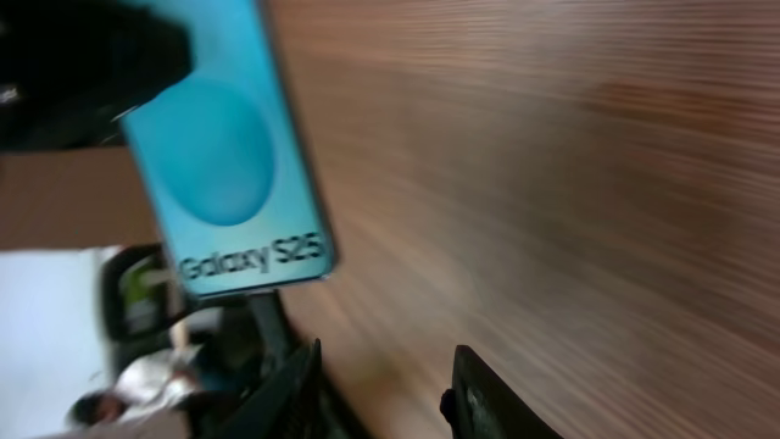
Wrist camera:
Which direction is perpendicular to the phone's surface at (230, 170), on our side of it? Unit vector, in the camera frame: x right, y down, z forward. [-0.27, 0.25, -0.93]
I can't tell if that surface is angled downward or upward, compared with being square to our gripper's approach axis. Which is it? Up.
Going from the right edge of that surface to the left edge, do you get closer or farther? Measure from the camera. Farther.
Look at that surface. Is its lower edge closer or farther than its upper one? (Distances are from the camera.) Farther.
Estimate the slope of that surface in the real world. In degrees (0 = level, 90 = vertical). 37°.
